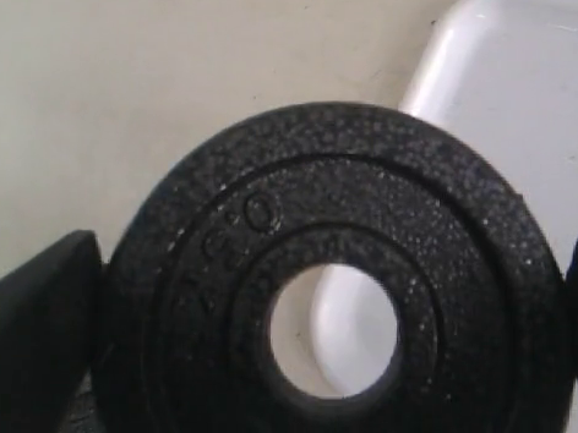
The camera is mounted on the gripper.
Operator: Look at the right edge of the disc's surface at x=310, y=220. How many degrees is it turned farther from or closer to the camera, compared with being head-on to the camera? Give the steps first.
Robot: Normal (right, down, forward): (-0.10, -0.04, -0.99)
Result: Closer to the camera by 4 deg.
